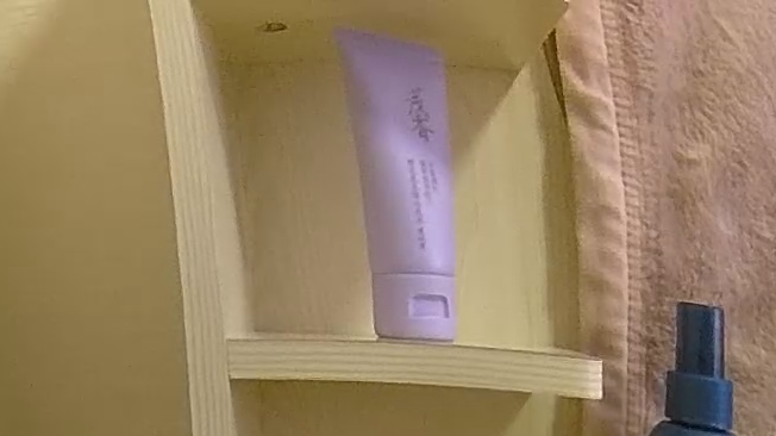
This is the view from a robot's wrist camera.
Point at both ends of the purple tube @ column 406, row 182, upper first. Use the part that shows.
column 384, row 27 and column 418, row 339
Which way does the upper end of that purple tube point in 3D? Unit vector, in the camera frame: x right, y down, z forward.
(-0.04, -0.98, 0.18)
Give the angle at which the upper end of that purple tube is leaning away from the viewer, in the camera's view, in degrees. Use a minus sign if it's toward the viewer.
13
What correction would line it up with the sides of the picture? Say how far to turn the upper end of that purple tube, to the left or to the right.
turn it 6° to the right
